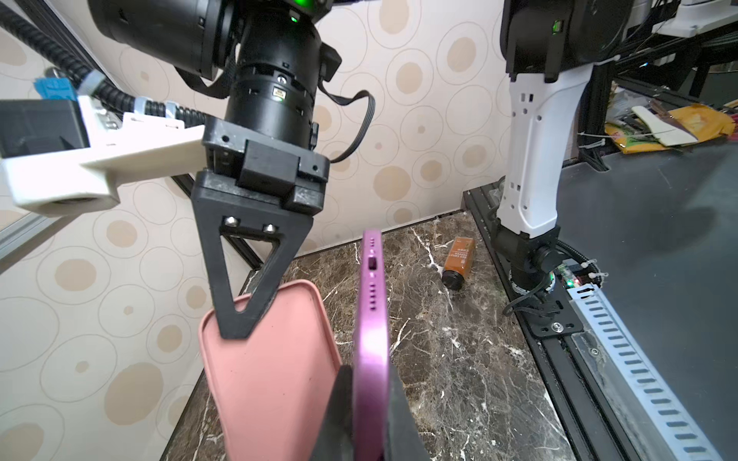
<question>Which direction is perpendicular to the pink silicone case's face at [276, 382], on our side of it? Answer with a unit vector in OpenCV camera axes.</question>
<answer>[0.49, -0.52, -0.70]</answer>
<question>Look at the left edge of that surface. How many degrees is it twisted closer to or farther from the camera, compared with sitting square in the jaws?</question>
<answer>closer by 29°</answer>
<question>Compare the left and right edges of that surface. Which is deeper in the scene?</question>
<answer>right</answer>
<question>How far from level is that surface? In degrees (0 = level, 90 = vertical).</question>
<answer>53°</answer>
